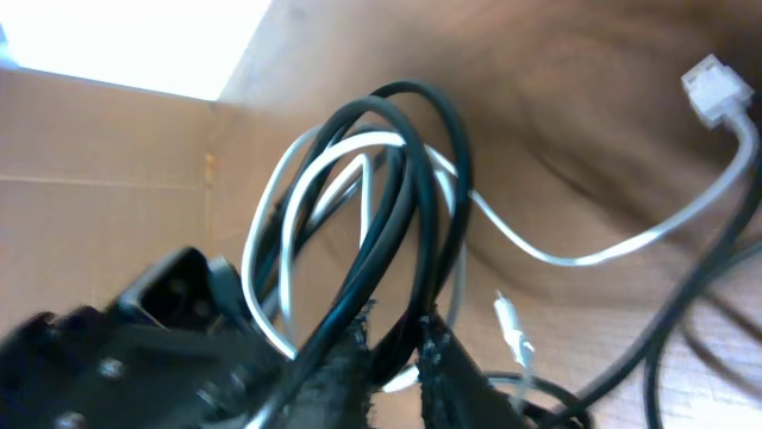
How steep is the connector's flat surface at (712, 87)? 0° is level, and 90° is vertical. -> 0 degrees
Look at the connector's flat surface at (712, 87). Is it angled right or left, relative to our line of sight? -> left
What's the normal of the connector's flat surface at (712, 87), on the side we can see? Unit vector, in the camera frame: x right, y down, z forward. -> (-0.81, -0.04, -0.58)
